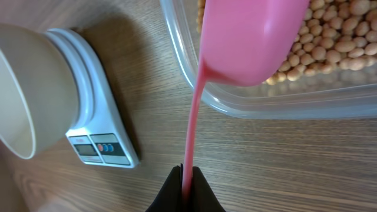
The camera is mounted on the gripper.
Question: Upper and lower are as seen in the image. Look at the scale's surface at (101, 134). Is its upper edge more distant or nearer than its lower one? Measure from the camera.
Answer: Nearer.

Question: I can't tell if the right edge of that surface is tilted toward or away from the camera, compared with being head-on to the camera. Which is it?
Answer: Toward the camera.

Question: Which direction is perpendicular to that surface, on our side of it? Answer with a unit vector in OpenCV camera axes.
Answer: (-0.47, 0.42, -0.78)

